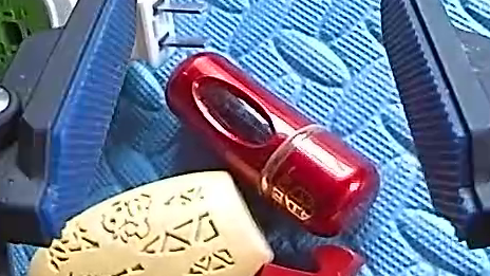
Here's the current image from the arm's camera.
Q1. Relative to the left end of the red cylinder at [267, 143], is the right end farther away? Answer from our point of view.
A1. No

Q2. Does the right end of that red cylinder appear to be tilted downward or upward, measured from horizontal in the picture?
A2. Downward

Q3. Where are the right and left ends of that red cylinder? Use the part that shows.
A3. [361, 216] and [177, 66]

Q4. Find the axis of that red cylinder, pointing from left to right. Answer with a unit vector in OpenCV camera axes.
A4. [0.66, 0.59, -0.46]

